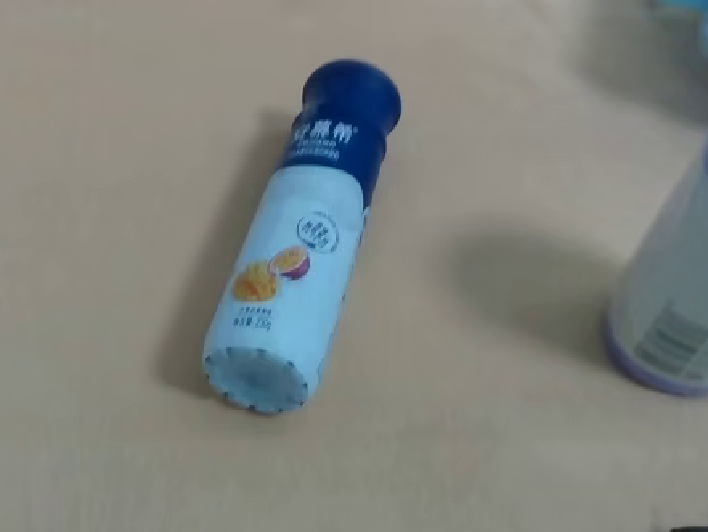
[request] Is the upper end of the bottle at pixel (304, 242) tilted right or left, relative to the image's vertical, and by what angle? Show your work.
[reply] Ends: upper (365, 63); lower (248, 408)
Result: 19° right
